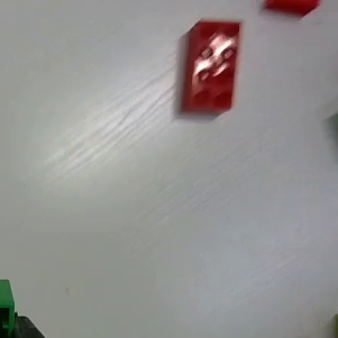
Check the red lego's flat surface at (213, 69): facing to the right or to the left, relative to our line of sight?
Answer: right
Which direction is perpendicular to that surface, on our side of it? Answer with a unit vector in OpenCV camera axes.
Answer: x=0.26, y=-0.03, z=-0.97
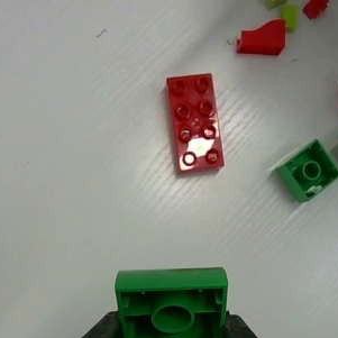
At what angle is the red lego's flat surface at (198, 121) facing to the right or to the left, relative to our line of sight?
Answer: 5° right
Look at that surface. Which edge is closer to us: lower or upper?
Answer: lower
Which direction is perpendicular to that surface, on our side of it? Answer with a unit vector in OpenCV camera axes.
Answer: x=0.02, y=-0.10, z=-0.99
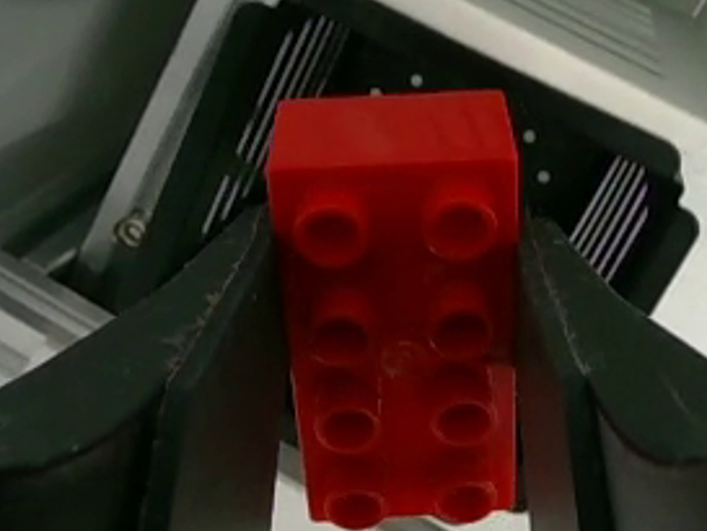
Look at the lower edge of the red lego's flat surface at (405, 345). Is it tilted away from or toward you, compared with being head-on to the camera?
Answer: away
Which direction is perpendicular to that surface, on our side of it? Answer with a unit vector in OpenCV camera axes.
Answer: x=-0.06, y=0.52, z=-0.85
